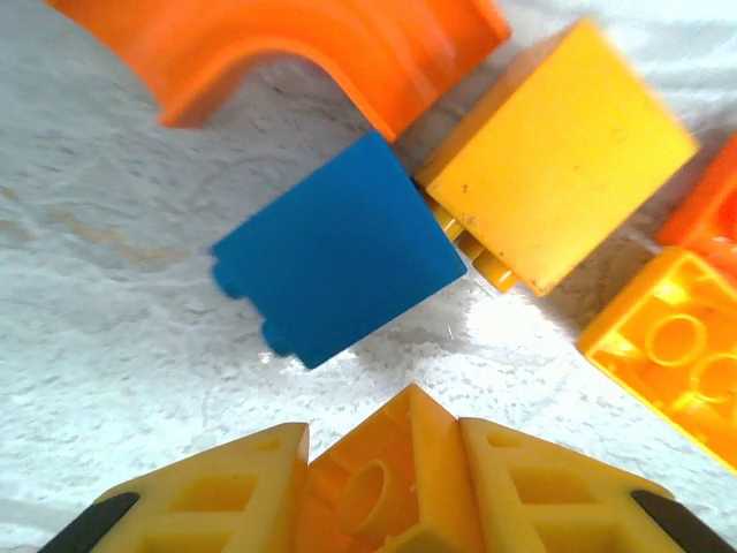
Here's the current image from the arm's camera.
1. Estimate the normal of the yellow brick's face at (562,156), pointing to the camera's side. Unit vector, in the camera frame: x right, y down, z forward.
x=0.00, y=0.29, z=-0.96
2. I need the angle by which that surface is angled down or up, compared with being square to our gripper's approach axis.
8° up.
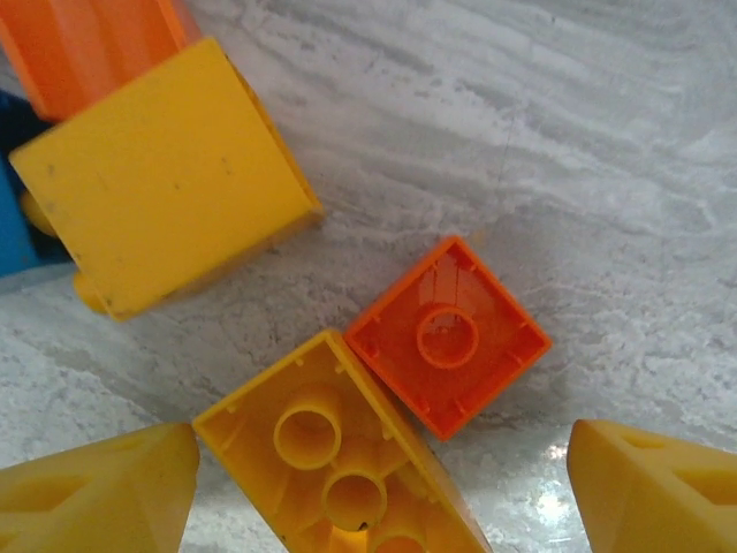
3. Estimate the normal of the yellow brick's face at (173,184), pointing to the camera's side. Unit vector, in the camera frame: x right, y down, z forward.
x=0.02, y=0.10, z=-1.00
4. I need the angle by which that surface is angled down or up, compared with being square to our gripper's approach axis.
20° up.
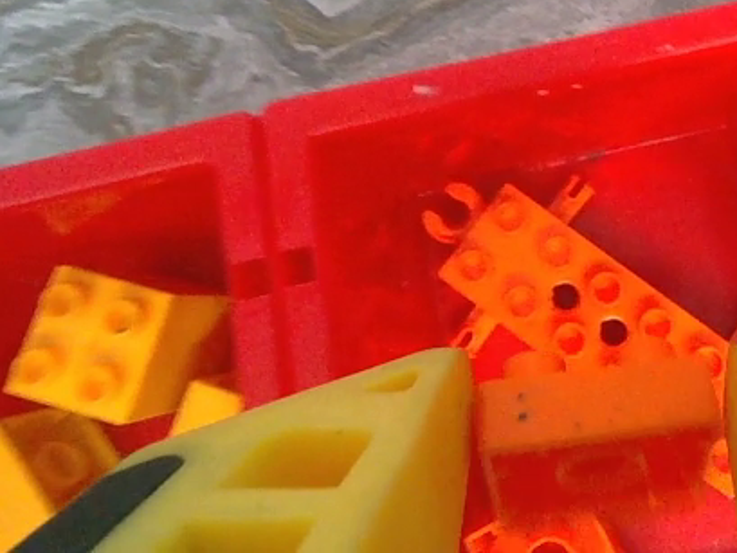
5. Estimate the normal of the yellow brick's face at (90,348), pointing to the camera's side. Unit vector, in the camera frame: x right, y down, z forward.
x=-0.30, y=0.04, z=-0.95
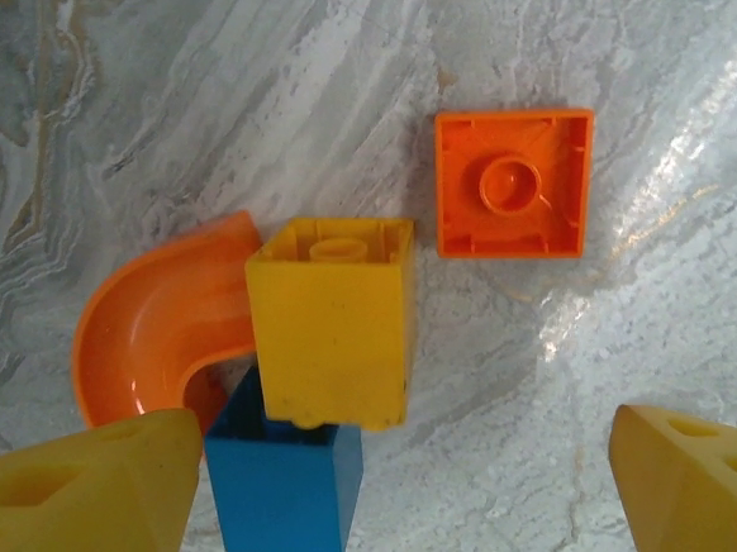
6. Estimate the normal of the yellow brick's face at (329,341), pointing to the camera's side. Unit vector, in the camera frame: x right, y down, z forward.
x=-0.16, y=0.39, z=-0.91
